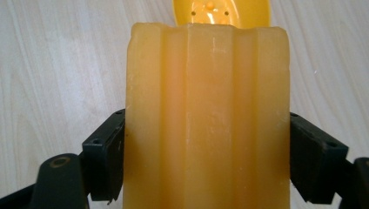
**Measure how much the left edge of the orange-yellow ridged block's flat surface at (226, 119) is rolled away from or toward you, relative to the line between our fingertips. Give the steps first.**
Normal (right, down, forward): (0.09, -0.03, -1.00)
Line between the fingertips: (1.00, 0.01, 0.01)
Result: 5 degrees toward

